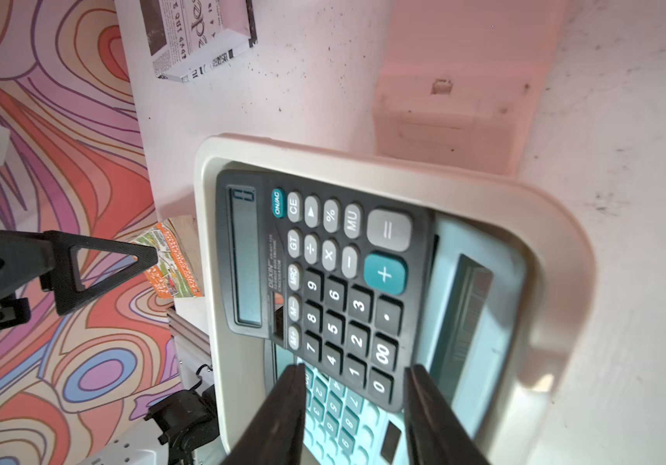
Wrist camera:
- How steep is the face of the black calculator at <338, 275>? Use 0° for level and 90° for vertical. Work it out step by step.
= Normal (right, down, forward): (-0.61, 0.21, -0.76)
Up: (-0.61, 0.23, -0.76)
Result: 1°
